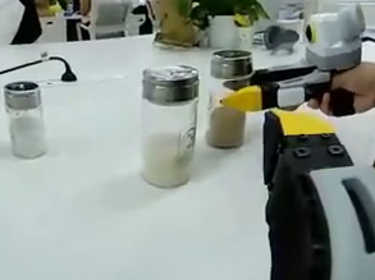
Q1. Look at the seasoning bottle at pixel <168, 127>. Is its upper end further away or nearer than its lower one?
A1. Nearer.

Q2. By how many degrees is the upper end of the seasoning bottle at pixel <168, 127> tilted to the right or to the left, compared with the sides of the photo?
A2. 4° right.

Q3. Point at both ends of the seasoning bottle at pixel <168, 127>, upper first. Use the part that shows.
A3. <171, 65> and <163, 187>

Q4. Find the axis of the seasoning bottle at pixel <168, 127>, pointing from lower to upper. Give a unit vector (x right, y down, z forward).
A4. [0.06, -0.87, -0.49]

